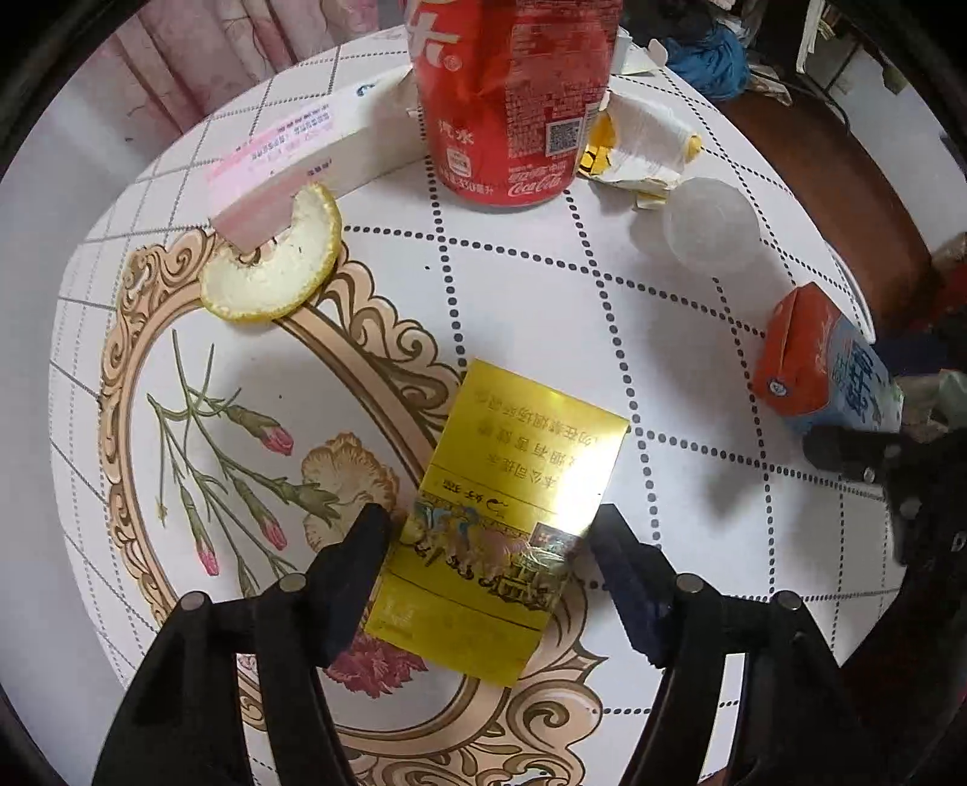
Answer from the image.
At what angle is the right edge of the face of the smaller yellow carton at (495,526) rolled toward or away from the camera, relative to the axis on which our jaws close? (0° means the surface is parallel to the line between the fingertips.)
1 deg toward
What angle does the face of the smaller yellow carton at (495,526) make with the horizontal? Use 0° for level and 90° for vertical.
2 deg
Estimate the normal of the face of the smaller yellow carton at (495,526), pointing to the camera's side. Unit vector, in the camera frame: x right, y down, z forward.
(-0.01, -0.23, -0.97)
